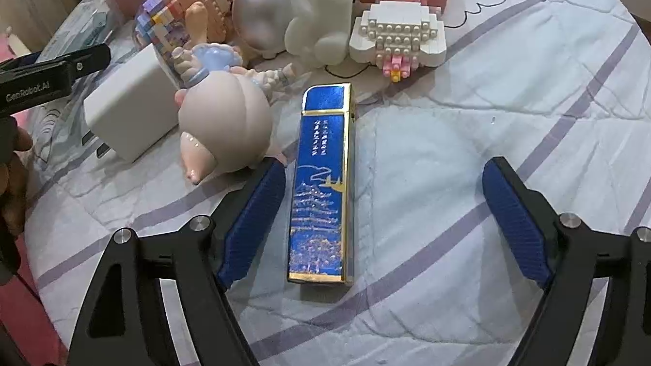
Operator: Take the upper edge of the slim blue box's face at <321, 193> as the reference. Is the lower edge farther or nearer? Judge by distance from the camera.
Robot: nearer
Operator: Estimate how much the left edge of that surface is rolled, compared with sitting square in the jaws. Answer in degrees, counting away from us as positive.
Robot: 1
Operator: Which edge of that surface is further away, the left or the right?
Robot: the left edge
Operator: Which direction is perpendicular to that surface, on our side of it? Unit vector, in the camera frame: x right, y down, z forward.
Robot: x=-0.18, y=-0.31, z=-0.93
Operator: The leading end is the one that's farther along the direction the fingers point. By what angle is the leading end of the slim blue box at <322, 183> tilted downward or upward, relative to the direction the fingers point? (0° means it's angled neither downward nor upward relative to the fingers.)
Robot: upward by 39°
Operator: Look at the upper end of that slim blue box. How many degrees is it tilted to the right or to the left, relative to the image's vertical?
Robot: to the right by 3°
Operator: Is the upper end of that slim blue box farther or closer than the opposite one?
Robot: farther
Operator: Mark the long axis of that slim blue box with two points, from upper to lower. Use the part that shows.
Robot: <330, 81> and <319, 284>
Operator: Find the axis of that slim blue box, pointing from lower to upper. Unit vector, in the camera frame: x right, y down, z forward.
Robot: x=0.06, y=-0.95, z=0.30
